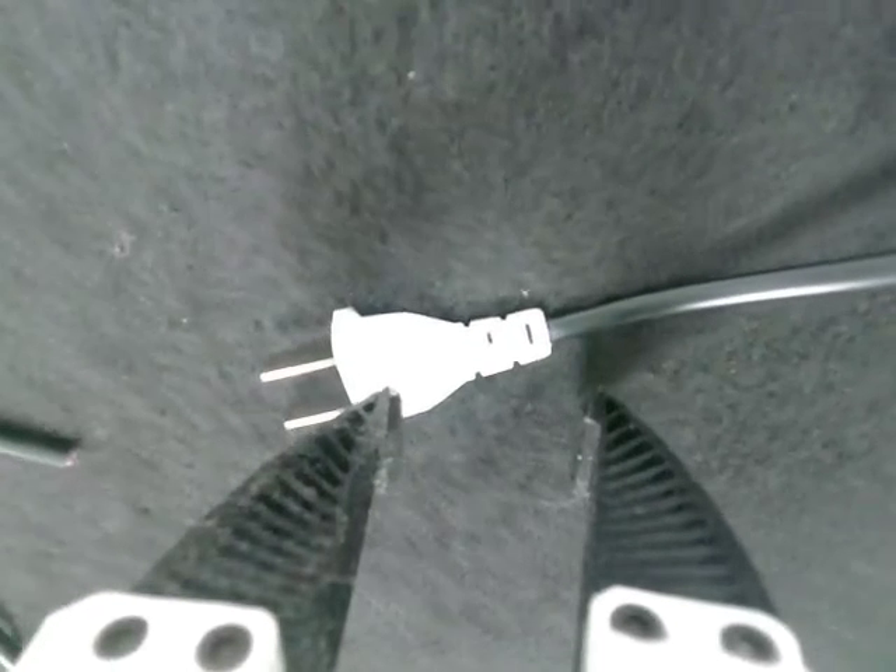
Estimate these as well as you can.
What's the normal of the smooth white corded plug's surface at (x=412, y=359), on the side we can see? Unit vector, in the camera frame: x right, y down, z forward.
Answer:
(-0.02, 0.53, -0.85)
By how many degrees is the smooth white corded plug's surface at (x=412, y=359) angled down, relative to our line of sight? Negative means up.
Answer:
34
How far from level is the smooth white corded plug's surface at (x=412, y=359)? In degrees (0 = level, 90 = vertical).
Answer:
0°
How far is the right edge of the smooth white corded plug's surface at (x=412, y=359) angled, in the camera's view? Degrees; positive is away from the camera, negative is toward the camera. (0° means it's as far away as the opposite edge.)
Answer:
-4
